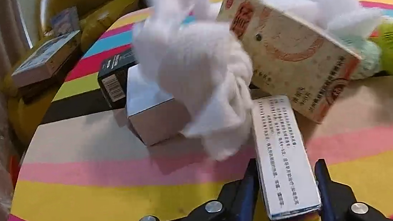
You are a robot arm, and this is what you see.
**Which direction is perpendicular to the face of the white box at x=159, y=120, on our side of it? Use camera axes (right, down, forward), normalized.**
[0.24, 0.62, -0.75]

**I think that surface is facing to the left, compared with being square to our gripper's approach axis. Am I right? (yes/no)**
no

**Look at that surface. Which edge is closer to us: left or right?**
left

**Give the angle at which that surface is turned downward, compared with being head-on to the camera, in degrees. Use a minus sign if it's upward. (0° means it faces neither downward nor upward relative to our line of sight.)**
41

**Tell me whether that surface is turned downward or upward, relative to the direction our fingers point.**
down

